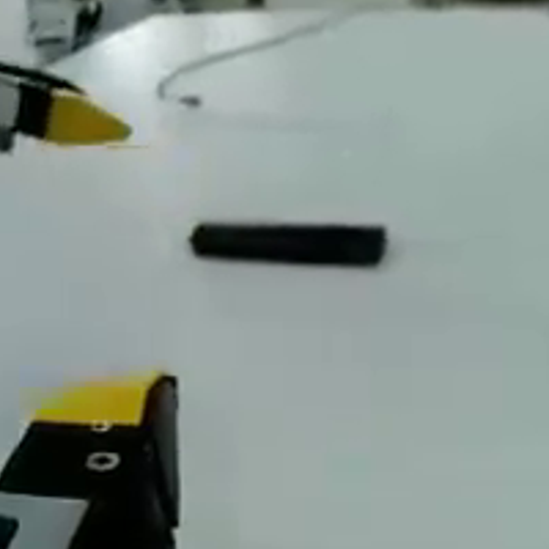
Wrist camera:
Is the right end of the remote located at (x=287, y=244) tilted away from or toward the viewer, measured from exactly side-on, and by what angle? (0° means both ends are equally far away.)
Toward by 21 degrees.
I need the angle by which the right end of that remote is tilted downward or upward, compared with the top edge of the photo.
Down by 3 degrees.
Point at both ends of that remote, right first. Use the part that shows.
(x=385, y=247) and (x=190, y=238)
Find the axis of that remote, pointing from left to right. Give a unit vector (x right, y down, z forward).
(0.93, 0.04, -0.36)
